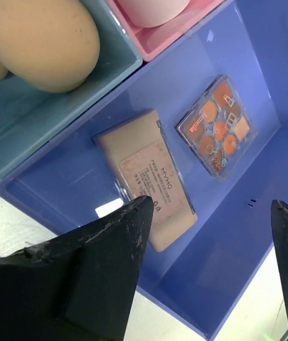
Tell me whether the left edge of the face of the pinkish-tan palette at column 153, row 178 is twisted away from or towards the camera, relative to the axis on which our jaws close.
towards
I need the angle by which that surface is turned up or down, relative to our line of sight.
down by 14 degrees
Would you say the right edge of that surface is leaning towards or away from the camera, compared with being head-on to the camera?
away
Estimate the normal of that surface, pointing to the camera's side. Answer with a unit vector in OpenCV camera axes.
x=0.49, y=0.19, z=-0.85
